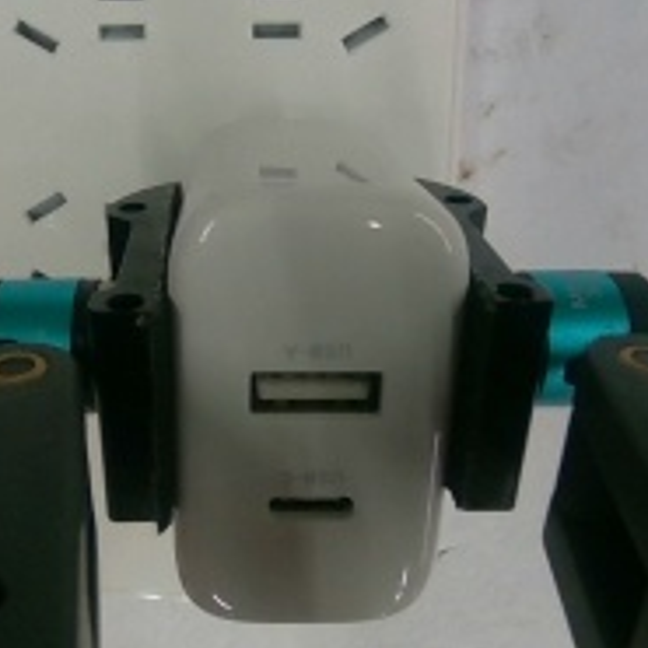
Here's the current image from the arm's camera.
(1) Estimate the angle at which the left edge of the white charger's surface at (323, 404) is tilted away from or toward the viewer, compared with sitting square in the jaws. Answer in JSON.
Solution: {"direction": "away", "degrees": 1}
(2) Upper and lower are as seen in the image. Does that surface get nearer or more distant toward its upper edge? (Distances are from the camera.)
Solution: nearer
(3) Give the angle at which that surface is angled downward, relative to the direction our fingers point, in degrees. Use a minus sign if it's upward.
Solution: 0
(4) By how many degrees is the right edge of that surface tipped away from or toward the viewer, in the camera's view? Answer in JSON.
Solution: {"direction": "away", "degrees": 6}
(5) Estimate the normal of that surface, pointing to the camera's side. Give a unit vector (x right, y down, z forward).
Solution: (0.10, 0.36, -0.93)
